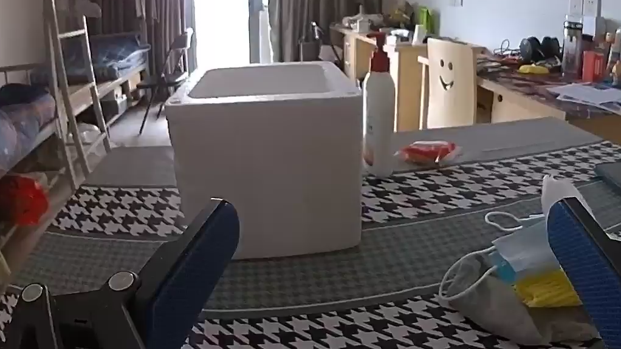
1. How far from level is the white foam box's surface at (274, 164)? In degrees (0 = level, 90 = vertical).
89°
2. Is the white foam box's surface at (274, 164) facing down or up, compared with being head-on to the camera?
Down
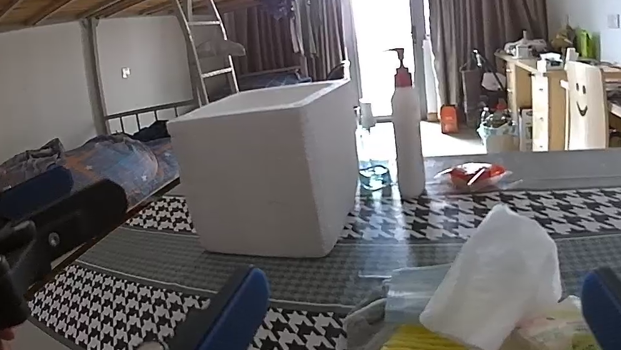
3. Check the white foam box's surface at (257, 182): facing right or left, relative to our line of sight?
Left
